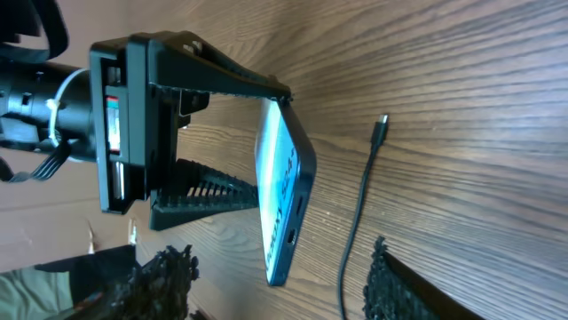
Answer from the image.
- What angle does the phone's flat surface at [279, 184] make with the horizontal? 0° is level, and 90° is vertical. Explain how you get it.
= Normal (right, down, forward): (-0.97, -0.11, -0.21)
Up: (-0.72, 0.06, -0.69)
Result: 33°
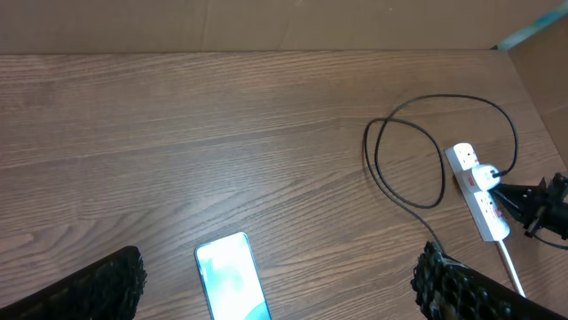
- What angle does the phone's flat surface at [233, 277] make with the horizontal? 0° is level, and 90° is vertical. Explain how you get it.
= Normal (right, down, forward): (0.30, -0.30, -0.91)
Up: (0.33, -0.31, -0.89)
Result: 2°
